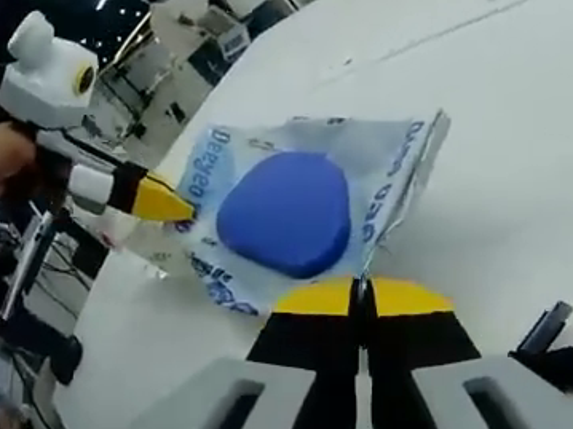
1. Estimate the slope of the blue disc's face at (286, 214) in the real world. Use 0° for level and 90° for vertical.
12 degrees.
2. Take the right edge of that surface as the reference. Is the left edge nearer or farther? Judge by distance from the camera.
Farther.
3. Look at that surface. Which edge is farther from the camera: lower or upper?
Upper.
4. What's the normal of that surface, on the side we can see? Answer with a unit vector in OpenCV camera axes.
[-0.58, -0.43, -0.69]
